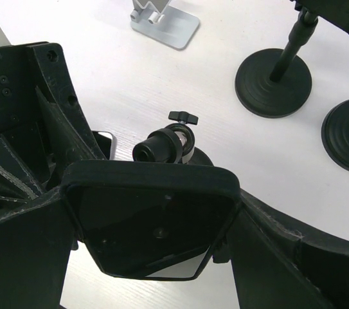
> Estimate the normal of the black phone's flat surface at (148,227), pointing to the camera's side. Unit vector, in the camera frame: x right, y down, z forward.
[0.01, 0.68, -0.73]
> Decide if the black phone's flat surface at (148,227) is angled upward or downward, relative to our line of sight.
down
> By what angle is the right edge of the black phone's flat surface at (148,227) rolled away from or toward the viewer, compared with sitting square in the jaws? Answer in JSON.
{"direction": "toward", "degrees": 3}
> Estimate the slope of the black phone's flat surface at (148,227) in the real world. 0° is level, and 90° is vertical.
55°
